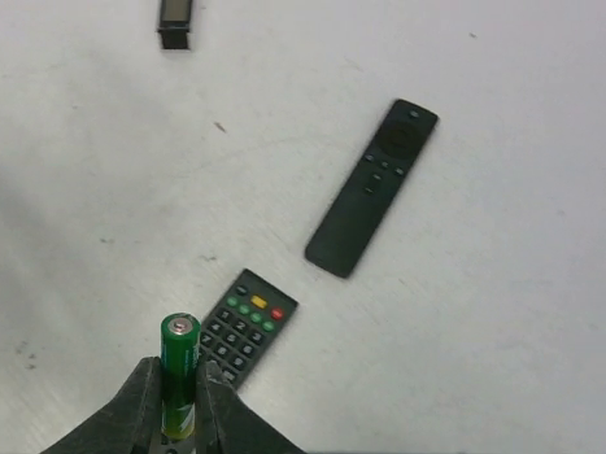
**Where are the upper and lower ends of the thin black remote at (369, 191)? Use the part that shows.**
(419, 106) and (323, 268)

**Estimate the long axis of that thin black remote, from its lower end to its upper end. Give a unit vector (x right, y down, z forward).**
[0.47, -0.78, 0.41]

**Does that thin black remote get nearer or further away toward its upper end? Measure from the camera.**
Further away

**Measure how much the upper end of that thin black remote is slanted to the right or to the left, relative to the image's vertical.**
31° right

